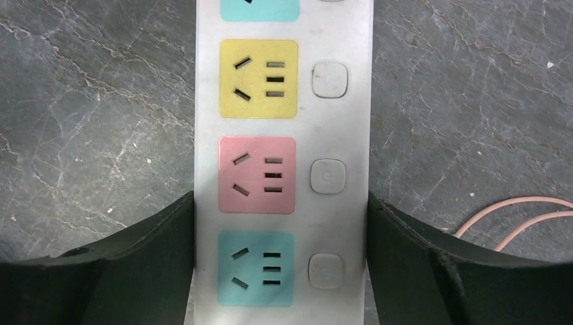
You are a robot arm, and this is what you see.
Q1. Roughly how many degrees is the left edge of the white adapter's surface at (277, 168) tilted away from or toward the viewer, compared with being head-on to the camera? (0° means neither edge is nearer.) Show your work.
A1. Normal (right, down, forward): (0.09, 0.05, -0.99)
Result: toward the viewer by 3°

